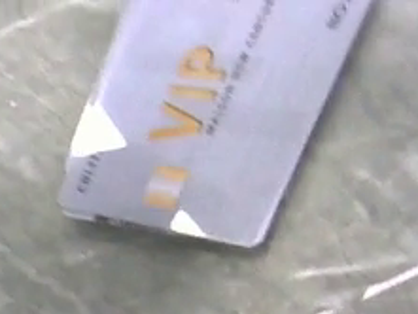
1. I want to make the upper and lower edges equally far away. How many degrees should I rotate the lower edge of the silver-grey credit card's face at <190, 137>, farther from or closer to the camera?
turn it 18 degrees farther from the camera
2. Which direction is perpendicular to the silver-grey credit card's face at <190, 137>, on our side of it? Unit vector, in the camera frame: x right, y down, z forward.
(-0.06, -0.29, -0.95)
